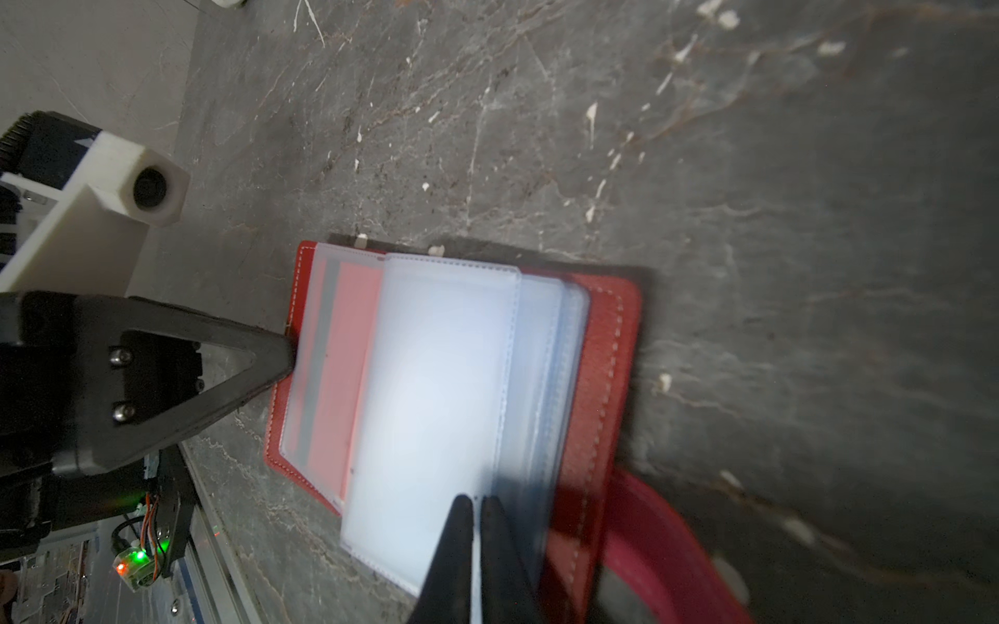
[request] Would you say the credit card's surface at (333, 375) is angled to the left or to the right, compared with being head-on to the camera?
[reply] to the left
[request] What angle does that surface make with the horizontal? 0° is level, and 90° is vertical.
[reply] 1 deg
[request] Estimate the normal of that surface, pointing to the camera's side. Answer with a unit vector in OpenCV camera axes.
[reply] x=-0.55, y=-0.09, z=-0.83
